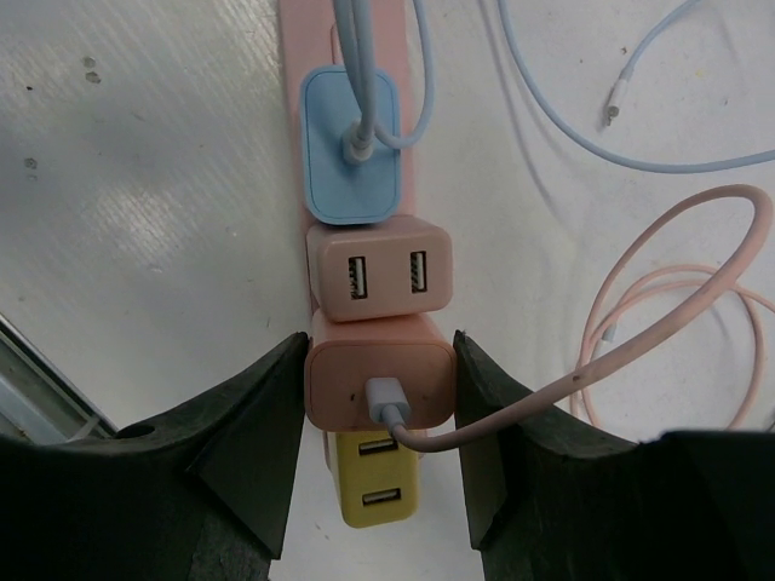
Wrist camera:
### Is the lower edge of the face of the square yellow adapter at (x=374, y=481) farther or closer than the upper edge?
Farther.

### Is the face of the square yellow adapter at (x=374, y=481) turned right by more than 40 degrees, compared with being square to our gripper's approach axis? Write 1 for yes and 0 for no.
0

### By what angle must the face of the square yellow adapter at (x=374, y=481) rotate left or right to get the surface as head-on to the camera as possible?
Turn it 12 degrees left.

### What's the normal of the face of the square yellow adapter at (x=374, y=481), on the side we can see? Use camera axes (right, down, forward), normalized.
[0.20, 0.20, -0.96]

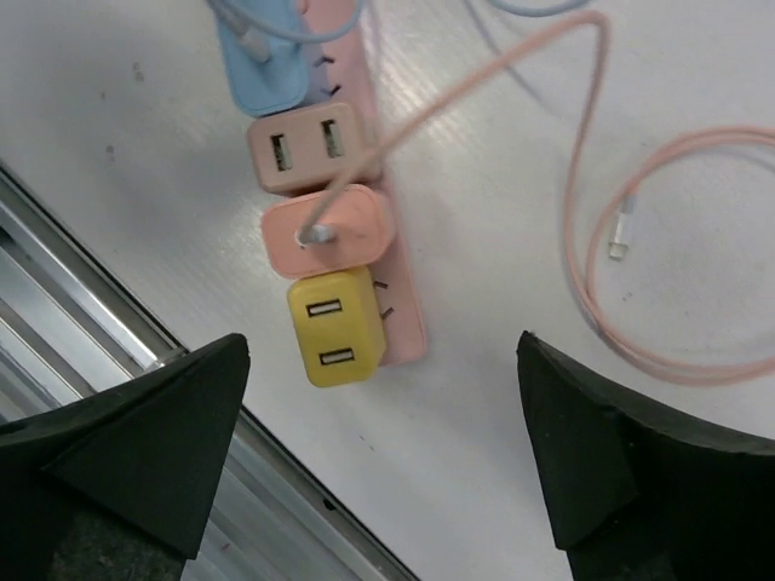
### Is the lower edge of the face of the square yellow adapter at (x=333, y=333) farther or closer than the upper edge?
Farther.

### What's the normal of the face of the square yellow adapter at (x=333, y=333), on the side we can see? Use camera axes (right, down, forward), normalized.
[-0.12, 0.15, -0.98]

